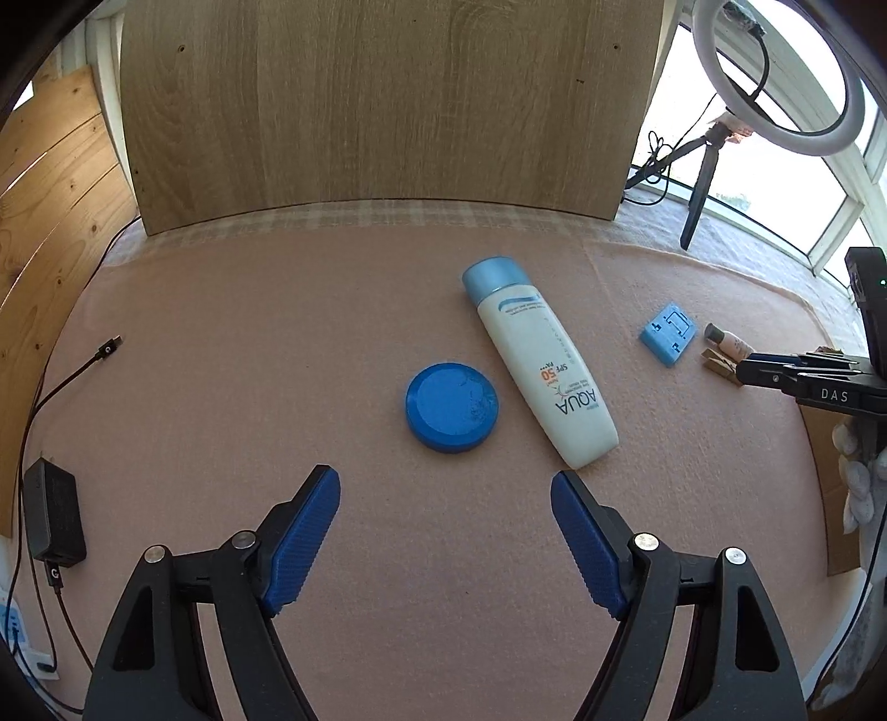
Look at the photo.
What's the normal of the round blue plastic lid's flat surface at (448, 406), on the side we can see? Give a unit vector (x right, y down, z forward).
(0.08, -0.53, -0.85)
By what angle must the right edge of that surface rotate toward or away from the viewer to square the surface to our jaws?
turn it 4 deg toward the viewer
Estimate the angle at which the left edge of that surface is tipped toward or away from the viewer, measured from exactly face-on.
6 deg toward
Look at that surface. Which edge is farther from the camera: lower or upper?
upper
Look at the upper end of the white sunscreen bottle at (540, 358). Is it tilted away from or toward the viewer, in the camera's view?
away
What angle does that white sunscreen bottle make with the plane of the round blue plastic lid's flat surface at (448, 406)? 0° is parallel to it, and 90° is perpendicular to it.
3 deg
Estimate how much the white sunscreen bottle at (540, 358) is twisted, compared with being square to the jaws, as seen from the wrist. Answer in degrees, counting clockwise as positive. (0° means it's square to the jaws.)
-28
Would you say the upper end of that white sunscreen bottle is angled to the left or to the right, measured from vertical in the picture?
left
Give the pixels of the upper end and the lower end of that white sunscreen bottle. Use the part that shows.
(481, 259) and (593, 460)
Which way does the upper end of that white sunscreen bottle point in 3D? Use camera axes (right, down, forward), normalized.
(-0.37, -0.83, 0.42)
